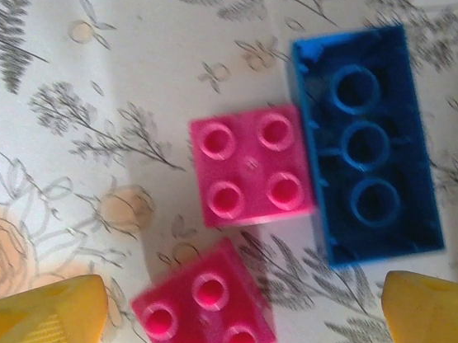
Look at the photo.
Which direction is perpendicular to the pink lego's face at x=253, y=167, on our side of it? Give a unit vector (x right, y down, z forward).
[-0.05, -0.03, -1.00]
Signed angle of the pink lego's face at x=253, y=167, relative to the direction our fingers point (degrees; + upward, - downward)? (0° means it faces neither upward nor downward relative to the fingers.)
27
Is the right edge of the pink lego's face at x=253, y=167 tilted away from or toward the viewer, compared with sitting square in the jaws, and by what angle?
1 deg toward
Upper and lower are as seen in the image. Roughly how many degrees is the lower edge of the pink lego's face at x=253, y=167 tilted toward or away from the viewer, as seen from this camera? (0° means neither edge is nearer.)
2 deg toward
